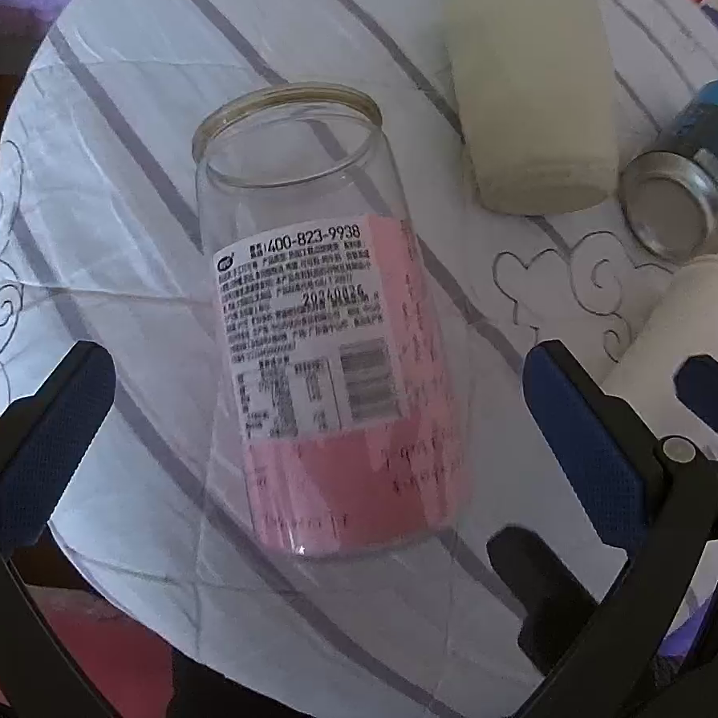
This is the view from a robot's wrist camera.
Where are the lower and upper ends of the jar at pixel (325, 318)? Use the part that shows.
(374, 548) and (279, 85)
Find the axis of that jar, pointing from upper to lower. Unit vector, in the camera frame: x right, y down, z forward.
(0.21, 0.98, -0.07)
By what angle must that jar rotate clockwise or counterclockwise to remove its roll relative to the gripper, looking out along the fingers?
Turn it 14 degrees clockwise
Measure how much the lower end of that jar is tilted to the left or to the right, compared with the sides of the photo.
12 degrees to the right
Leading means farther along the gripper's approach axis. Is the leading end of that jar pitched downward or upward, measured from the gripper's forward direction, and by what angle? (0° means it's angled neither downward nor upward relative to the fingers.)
52 degrees upward
